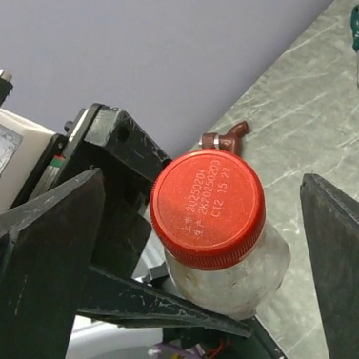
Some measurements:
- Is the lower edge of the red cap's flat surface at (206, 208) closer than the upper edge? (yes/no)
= yes
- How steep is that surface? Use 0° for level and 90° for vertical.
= 19 degrees
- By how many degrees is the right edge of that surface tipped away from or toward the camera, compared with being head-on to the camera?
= toward the camera by 12 degrees
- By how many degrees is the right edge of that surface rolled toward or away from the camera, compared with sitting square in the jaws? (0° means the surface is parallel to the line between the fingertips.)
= toward the camera by 9 degrees
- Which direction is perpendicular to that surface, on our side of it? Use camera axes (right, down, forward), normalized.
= [-0.25, -0.38, -0.89]
